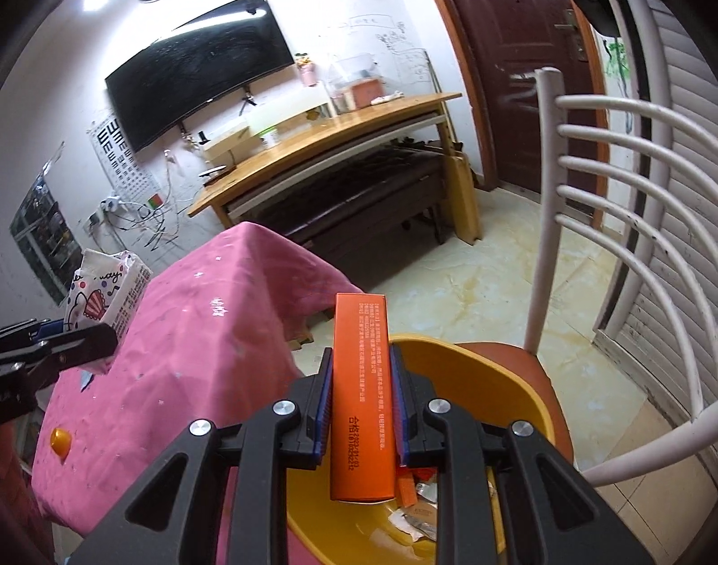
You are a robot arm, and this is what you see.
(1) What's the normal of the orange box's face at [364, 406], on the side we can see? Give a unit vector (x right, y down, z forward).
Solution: x=0.05, y=-0.66, z=-0.75
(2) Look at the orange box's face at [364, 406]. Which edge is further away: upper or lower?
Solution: The upper edge.
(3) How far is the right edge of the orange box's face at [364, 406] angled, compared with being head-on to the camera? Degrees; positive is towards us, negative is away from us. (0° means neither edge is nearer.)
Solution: -4
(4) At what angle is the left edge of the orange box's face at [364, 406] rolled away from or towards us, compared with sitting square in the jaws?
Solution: Towards us by 3 degrees.
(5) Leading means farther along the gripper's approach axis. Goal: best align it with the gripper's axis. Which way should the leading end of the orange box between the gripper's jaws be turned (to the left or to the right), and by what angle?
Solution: 0 degrees.
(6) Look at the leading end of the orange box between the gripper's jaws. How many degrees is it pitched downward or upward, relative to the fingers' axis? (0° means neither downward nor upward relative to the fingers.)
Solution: Upward by 35 degrees.
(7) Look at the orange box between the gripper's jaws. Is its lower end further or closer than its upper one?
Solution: Closer.
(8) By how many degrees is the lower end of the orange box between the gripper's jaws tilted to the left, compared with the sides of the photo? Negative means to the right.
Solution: 0
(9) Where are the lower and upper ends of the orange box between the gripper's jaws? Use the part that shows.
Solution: [361, 502] and [362, 293]
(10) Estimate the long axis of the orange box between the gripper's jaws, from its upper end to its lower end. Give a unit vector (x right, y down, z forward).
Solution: x=-0.01, y=0.75, z=-0.66
